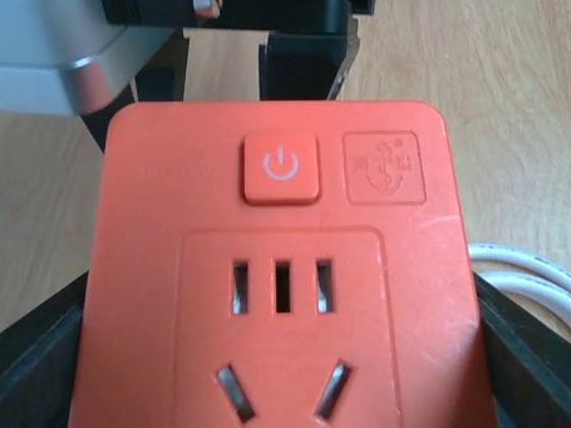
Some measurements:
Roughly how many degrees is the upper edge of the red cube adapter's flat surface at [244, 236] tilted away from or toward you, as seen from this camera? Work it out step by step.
Normal (right, down, forward): [0.04, -0.23, -0.97]
Result: 11° away from me
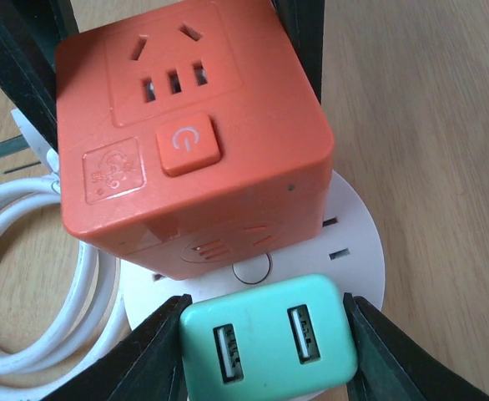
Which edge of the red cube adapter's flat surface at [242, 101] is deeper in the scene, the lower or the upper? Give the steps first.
Normal (right, down, forward): [-0.16, -0.37, -0.91]
Result: The upper edge
